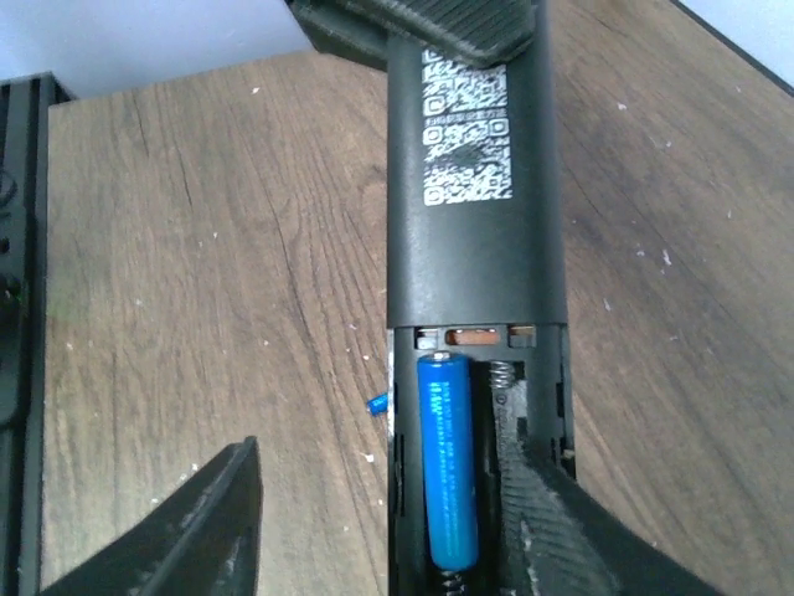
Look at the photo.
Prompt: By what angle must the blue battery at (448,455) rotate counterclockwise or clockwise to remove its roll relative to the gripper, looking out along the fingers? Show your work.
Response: Ends: upper (441,351); lower (455,571)
Axis, lower to upper (right, down, forward): (-0.06, -1.00, 0.07)
Fingers: (0.01, -0.42, 0.91)
Result: Turn it clockwise by 4°

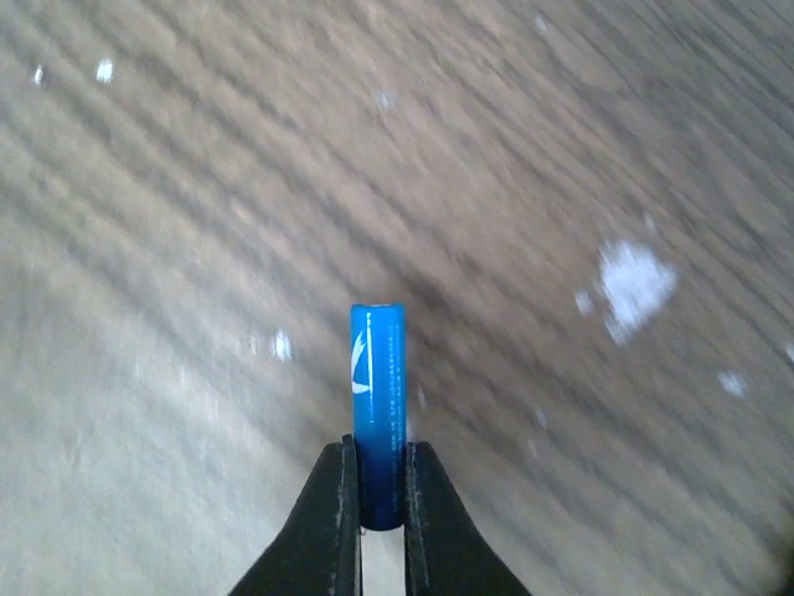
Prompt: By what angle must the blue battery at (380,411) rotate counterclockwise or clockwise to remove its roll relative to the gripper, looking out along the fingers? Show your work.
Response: Ends: upper (379,304); lower (381,529)
Axis, lower to upper (right, down, forward): (-0.01, -1.00, -0.05)
Fingers: (0.01, -0.42, 0.91)
Result: 0°

